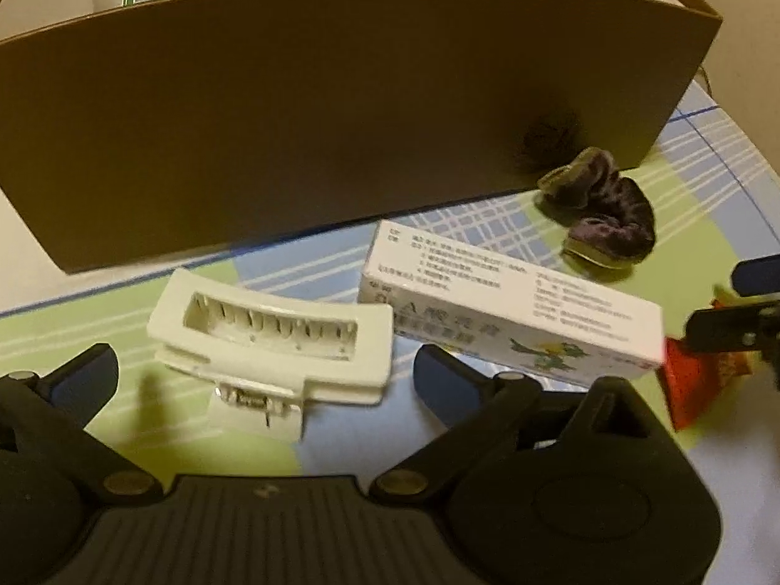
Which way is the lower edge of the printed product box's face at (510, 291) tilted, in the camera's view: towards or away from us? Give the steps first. Normal (right, down, forward): [0.15, -0.47, -0.87]
Result: towards
